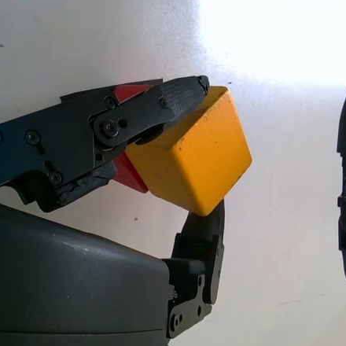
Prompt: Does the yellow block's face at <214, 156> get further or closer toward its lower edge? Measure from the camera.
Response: Further.

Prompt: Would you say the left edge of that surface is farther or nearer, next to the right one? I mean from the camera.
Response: Nearer.

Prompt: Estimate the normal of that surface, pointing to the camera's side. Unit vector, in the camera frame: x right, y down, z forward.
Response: x=0.63, y=0.23, z=-0.74

